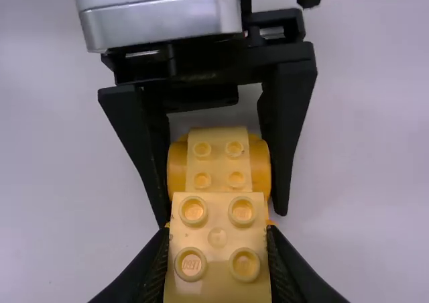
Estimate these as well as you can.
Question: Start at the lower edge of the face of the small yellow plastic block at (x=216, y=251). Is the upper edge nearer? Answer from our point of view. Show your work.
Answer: Normal (right, down, forward): [-0.05, -0.49, -0.87]
Result: No

